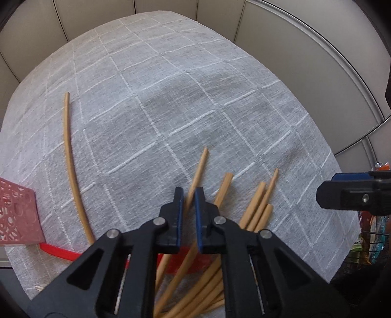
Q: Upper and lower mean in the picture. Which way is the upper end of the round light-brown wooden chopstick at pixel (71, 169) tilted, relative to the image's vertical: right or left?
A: Left.
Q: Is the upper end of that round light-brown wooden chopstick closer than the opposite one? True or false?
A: False.
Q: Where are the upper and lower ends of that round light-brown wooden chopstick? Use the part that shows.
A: (68, 92) and (93, 243)
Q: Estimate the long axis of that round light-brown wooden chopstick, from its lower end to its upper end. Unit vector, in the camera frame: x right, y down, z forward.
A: (-0.46, -0.85, 0.23)
